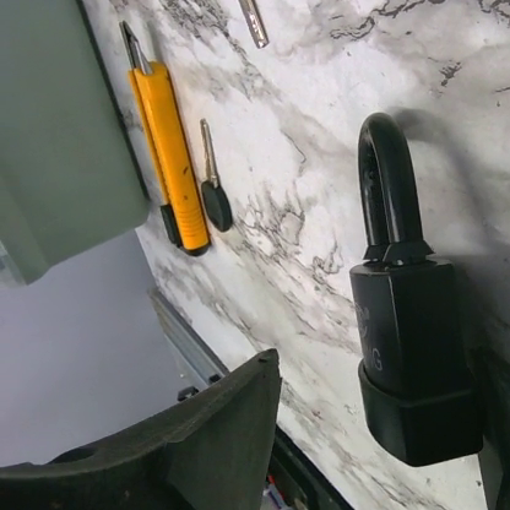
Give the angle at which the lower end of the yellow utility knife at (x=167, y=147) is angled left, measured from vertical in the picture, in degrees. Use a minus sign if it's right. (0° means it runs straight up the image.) -14
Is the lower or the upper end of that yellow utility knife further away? Lower
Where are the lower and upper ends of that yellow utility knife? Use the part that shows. (x=194, y=256) and (x=136, y=22)
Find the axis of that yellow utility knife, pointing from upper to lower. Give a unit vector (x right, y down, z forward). [0.12, 0.83, 0.54]
